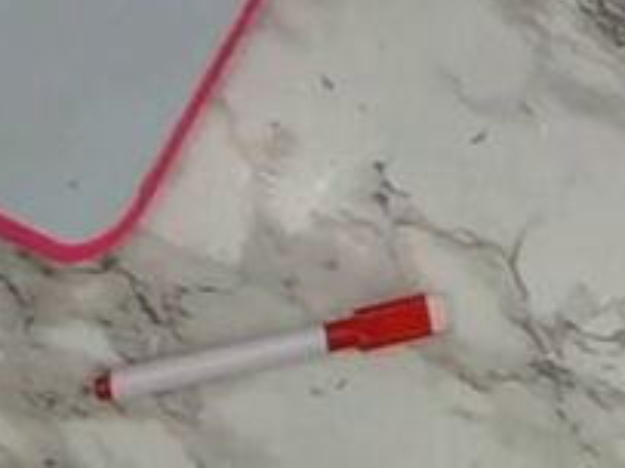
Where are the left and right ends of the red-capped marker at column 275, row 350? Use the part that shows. column 96, row 390 and column 447, row 310
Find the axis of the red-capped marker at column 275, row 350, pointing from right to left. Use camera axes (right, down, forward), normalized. (-0.98, 0.19, -0.01)
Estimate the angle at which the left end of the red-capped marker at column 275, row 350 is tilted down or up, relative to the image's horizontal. Down by 13 degrees
